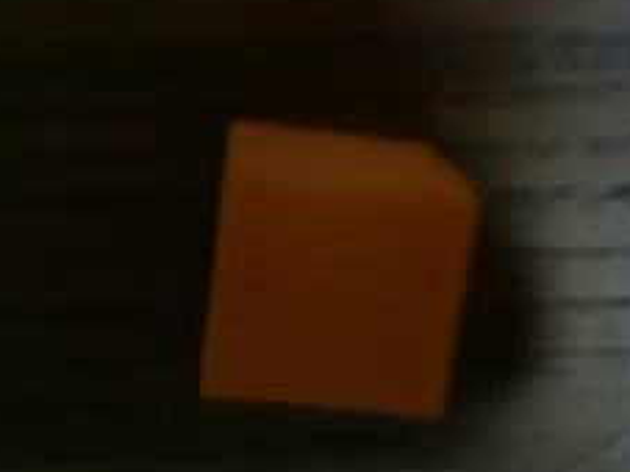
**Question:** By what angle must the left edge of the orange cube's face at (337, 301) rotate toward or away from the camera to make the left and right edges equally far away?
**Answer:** Turn it away from the camera by 6°

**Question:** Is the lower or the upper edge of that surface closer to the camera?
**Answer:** Upper

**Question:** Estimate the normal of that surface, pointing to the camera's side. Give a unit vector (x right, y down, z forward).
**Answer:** [0.07, 0.28, -0.96]

